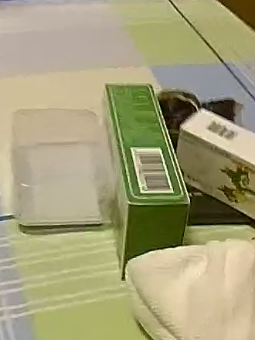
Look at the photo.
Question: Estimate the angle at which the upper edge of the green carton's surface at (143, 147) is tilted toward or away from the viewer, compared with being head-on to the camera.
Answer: 55° away from the viewer

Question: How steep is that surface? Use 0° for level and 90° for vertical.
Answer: 2°

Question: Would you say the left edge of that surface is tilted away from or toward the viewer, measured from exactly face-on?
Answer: toward the viewer

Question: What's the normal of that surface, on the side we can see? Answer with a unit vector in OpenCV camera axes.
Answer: (0.09, -0.79, -0.61)

